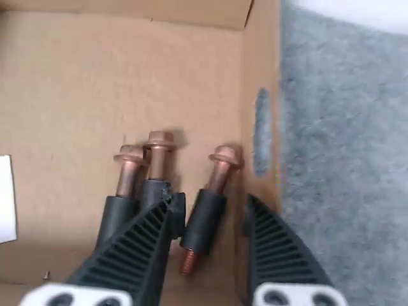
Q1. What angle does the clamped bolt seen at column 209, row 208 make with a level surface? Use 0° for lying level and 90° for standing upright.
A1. 2°

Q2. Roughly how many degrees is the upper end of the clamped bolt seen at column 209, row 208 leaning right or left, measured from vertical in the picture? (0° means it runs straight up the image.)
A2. right by 19°

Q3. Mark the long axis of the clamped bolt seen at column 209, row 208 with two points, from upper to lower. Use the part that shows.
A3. column 231, row 146 and column 185, row 275

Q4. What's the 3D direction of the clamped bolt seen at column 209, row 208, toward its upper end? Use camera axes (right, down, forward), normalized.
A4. (0.34, -0.90, 0.28)

